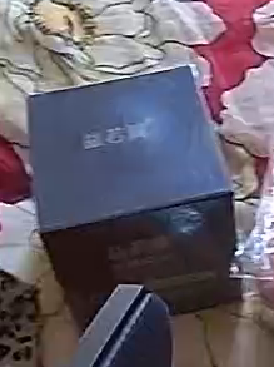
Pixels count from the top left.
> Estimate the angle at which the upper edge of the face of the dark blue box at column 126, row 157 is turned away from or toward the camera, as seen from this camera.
Away by 42 degrees.
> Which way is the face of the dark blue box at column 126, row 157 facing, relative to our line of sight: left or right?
Left.
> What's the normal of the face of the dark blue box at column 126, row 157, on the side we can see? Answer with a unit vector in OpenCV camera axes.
x=-0.13, y=-0.64, z=-0.76
